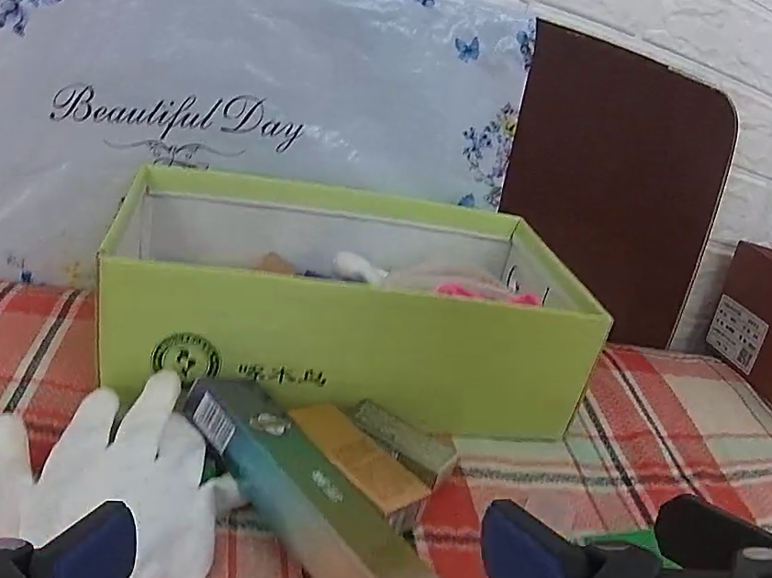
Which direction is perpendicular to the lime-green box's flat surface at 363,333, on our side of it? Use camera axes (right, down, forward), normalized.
[0.17, 0.47, -0.87]
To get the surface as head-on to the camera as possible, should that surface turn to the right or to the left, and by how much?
turn it 9 degrees to the left
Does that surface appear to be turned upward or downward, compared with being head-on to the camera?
downward
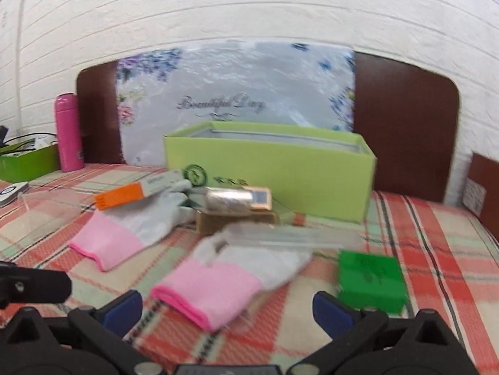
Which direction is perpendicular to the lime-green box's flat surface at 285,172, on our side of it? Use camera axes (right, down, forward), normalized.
[-0.28, 0.37, -0.88]
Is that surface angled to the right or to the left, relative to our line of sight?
to the left
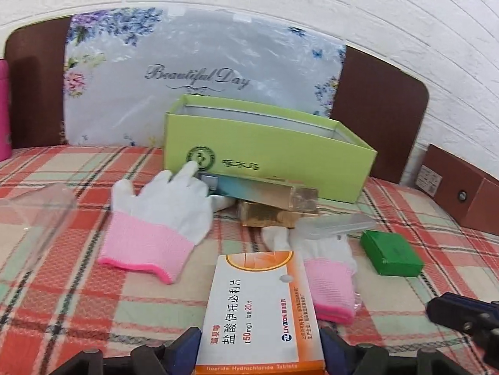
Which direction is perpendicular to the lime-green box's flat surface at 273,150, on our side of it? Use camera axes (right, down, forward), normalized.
[0.08, 0.47, -0.88]
